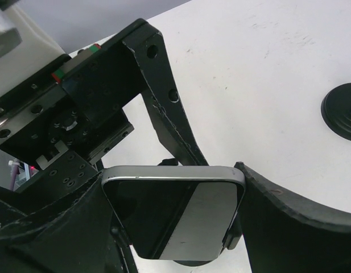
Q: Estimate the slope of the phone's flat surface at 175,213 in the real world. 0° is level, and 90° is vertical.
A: 71°.
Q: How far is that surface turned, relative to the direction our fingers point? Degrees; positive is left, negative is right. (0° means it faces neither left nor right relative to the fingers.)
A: 1
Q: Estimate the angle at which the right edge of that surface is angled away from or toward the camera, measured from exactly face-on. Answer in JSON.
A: {"direction": "none", "degrees": 0}
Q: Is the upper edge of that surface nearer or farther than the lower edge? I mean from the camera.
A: Nearer.
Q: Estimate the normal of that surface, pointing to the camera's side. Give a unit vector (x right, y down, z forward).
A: (0.01, 0.67, -0.74)
